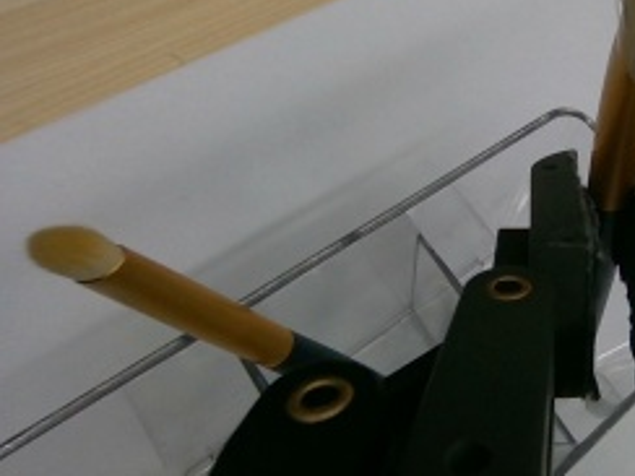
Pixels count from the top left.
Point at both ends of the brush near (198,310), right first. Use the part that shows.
(335,374) and (33,234)
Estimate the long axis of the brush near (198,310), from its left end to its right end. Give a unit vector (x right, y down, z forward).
[0.60, 0.48, 0.64]
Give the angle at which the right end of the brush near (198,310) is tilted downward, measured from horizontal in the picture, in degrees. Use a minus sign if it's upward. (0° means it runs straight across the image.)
25
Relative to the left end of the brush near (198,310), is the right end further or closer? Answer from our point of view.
further
